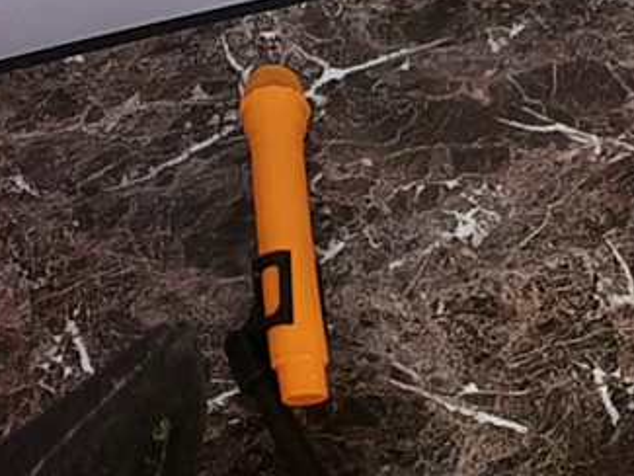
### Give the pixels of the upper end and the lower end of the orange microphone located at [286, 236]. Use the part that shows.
[272, 66] and [309, 406]

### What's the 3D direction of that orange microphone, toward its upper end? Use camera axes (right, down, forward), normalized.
x=-0.11, y=-0.87, z=0.49

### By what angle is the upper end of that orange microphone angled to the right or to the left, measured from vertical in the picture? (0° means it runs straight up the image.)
6° to the left.

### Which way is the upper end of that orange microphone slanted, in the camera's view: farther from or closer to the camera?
Farther from the camera.

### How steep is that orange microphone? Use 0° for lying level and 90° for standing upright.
2°.

